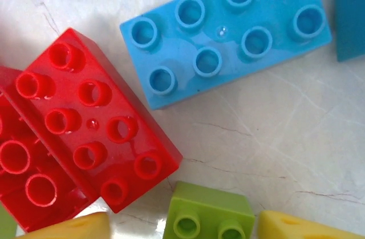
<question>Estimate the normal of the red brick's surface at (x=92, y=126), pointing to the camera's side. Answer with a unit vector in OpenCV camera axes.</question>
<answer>[-0.07, 0.05, -1.00]</answer>
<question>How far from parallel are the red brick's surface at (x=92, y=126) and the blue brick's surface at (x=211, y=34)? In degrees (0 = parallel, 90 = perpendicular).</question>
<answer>2°.</answer>
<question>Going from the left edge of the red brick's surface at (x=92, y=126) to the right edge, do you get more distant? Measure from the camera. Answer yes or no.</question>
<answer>No.</answer>
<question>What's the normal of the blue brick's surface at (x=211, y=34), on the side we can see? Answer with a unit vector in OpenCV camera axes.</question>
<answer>[-0.08, 0.09, -0.99]</answer>
